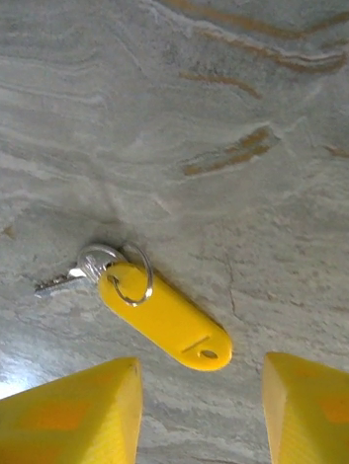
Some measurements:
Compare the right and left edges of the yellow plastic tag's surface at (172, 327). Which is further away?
the left edge
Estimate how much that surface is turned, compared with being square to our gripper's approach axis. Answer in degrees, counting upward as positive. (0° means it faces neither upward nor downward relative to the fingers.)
-3
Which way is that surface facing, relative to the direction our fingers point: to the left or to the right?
to the left
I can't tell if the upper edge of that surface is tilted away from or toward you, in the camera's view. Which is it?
toward me
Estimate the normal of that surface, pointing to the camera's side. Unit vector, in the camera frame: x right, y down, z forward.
x=-0.28, y=0.48, z=-0.84
